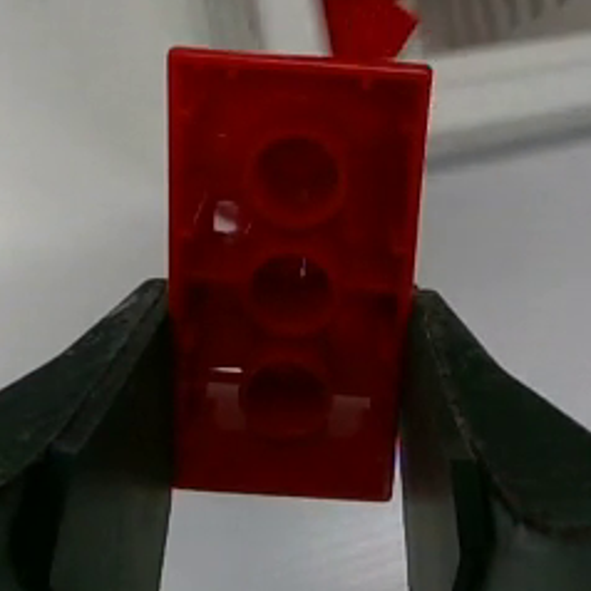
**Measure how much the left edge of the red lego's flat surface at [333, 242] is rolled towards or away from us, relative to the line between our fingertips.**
0 deg

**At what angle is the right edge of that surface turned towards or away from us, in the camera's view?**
0 deg

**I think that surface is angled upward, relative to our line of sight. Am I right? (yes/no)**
no

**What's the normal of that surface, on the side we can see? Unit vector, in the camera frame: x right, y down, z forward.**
x=-0.03, y=0.30, z=-0.95

